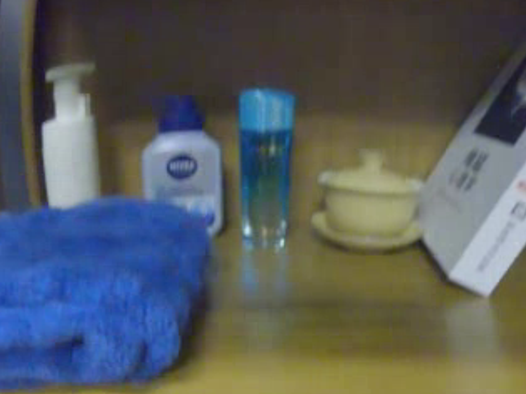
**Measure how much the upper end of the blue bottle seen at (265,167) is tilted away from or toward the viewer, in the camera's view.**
toward by 7°

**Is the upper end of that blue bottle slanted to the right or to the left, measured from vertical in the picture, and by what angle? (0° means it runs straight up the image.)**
right by 1°

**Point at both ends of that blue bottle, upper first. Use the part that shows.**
(267,87) and (265,248)

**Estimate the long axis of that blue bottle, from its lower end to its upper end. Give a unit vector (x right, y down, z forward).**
x=-0.01, y=-0.98, z=-0.18

